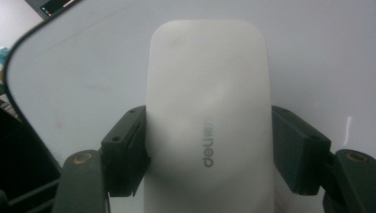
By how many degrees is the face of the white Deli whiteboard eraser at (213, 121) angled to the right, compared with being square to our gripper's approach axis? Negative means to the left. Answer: -3
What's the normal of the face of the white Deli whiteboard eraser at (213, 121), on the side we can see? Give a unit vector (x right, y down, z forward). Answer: x=-0.05, y=-0.19, z=-0.98
